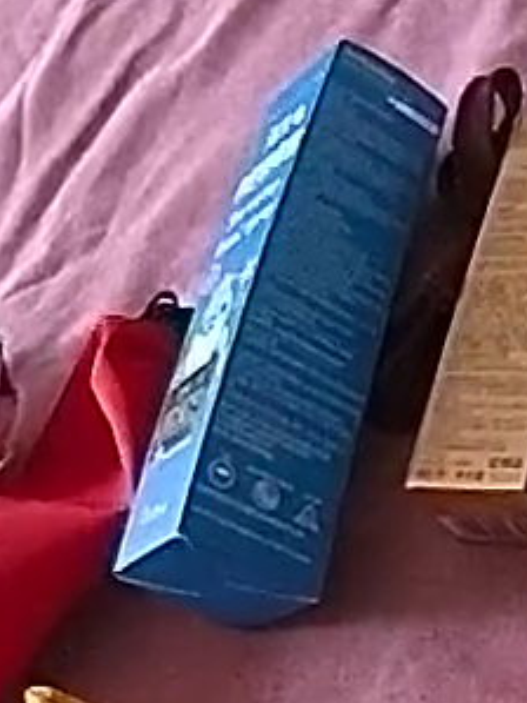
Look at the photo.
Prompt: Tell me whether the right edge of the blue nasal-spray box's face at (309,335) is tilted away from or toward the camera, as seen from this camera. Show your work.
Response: Normal (right, down, forward): x=0.47, y=-0.33, z=-0.82
Result: away from the camera

